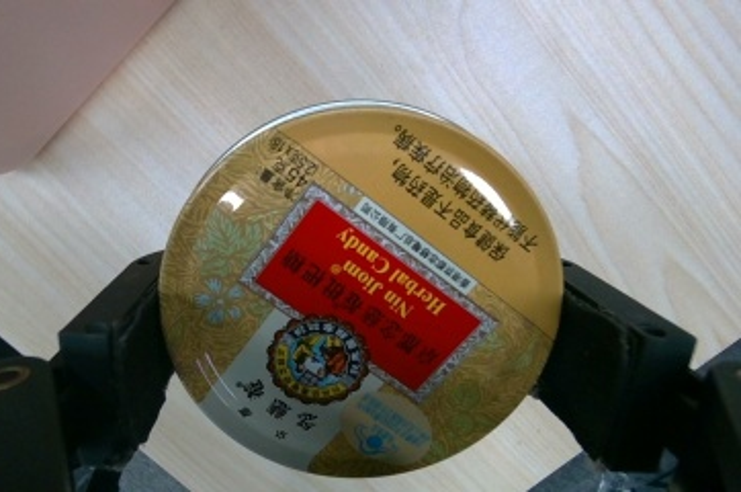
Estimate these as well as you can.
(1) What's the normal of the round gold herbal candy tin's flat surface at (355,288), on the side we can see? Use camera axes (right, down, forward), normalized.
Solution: x=0.10, y=0.26, z=-0.96
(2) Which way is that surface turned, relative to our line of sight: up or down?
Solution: Down.
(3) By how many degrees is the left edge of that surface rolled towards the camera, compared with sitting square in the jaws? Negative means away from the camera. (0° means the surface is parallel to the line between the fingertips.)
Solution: -2
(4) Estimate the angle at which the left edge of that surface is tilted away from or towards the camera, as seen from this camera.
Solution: 4 deg towards.
